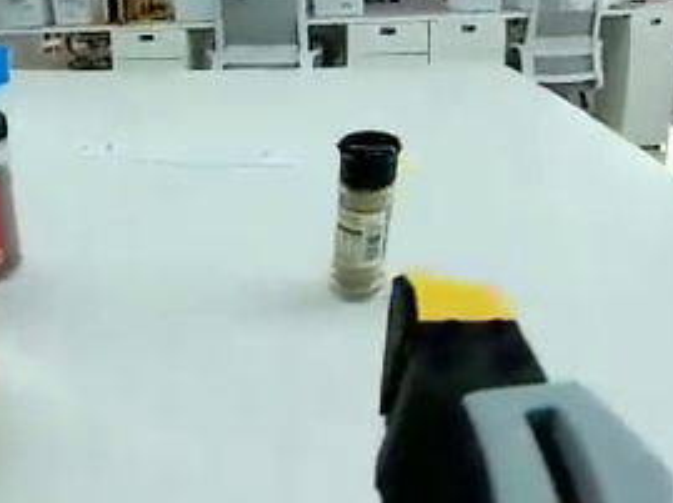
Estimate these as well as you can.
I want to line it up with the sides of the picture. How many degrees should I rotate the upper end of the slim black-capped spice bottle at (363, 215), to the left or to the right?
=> turn it 5 degrees left
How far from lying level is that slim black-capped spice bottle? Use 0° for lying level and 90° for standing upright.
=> 89 degrees
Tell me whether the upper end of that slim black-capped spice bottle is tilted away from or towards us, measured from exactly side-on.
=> towards
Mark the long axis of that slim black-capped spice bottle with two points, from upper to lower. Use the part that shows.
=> (368, 131) and (353, 299)
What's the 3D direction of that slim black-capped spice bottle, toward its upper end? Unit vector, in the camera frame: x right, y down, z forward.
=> [0.05, -0.87, -0.48]
